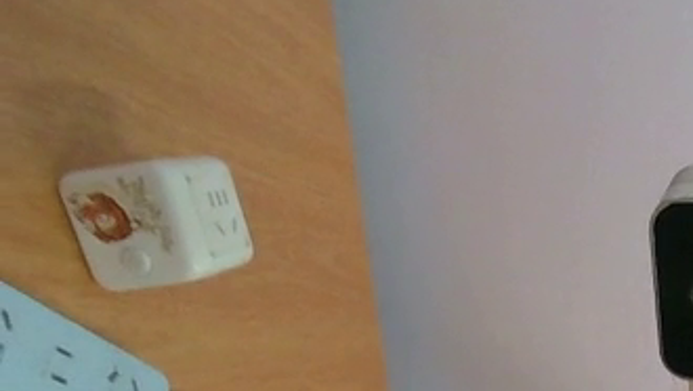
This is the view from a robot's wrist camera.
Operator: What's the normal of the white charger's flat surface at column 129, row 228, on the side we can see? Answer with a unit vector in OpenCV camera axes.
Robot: x=-0.37, y=0.10, z=-0.92
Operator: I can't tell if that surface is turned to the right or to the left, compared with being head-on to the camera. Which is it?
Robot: Left
